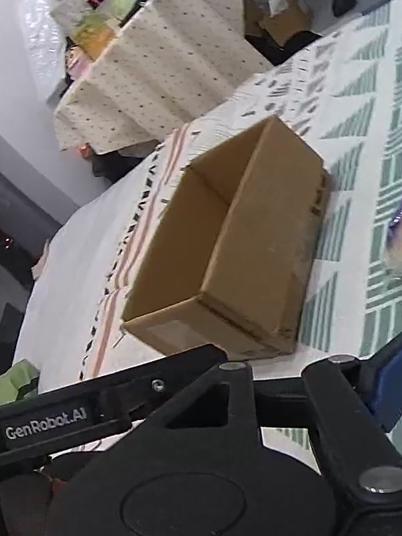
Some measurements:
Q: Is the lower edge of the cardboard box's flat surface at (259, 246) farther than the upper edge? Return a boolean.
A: false
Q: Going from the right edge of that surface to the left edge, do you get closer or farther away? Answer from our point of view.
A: closer
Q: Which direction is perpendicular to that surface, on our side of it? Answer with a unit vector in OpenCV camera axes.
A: x=0.51, y=-0.25, z=-0.82
